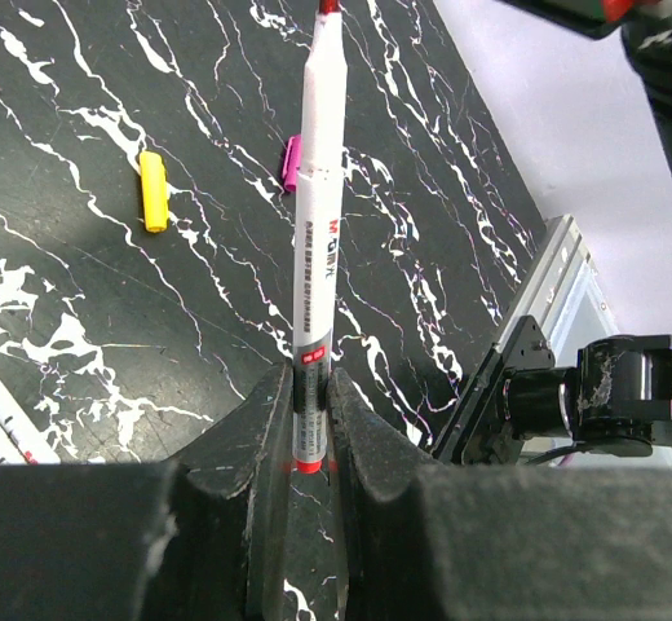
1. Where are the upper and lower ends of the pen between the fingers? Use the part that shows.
(329, 0) and (305, 472)
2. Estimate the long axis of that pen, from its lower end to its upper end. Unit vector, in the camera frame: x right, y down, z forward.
(0.07, -0.84, -0.54)
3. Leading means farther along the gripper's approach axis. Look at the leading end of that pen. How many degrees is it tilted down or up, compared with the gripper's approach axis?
74° up
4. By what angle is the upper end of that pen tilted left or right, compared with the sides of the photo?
3° right
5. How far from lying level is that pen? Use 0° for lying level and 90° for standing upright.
35°
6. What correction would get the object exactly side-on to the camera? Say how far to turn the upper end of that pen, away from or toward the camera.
Turn it 32° away from the camera
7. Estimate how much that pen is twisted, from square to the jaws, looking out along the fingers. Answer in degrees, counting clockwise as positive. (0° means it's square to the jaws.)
3
